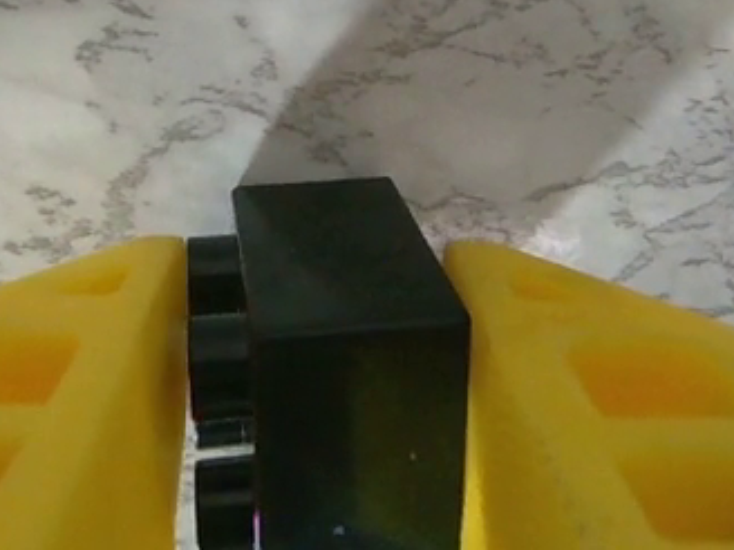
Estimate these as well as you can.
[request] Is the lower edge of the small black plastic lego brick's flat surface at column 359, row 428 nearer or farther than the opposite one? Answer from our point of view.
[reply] farther
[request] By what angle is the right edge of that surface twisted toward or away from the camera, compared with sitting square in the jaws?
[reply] 6° away
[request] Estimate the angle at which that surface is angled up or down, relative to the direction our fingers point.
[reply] 17° up
